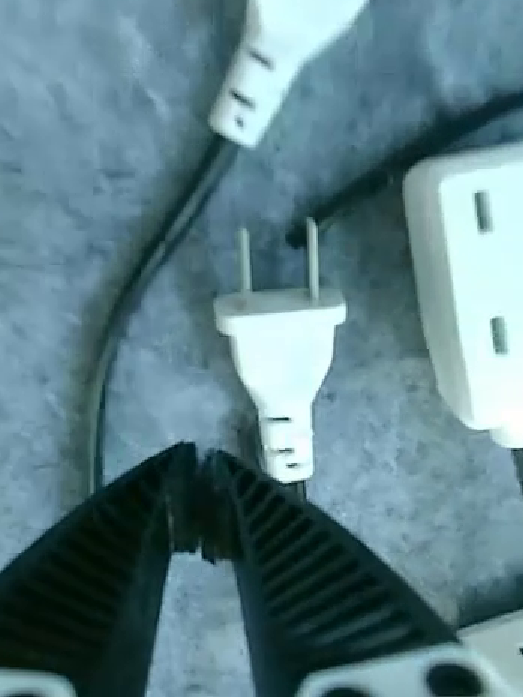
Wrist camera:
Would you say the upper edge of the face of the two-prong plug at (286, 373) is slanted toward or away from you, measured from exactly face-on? Toward
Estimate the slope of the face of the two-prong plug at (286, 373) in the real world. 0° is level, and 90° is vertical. 6 degrees
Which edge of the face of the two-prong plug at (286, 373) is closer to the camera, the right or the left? The left edge
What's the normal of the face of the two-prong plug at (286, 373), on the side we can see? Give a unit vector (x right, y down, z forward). x=0.10, y=0.45, z=-0.89
